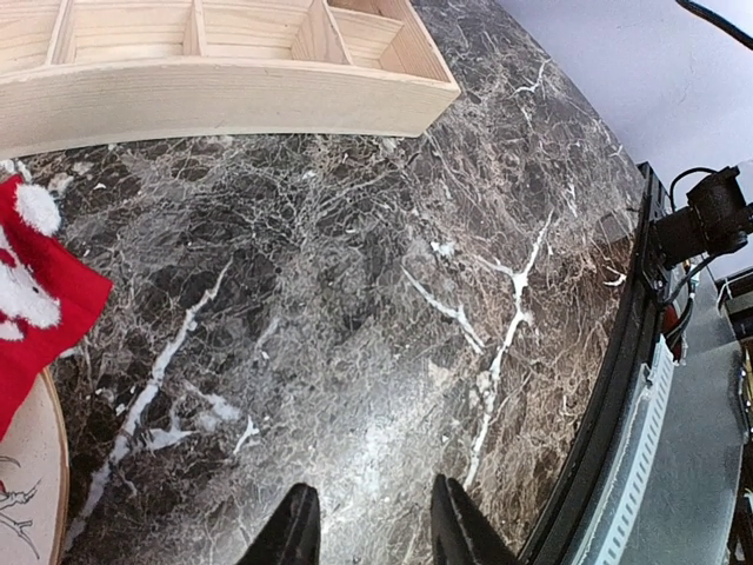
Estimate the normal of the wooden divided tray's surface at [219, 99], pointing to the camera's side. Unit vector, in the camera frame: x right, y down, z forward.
x=0.32, y=0.93, z=-0.19
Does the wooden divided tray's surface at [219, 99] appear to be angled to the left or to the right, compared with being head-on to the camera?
to the right
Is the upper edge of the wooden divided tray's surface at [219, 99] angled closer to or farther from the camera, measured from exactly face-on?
closer to the camera
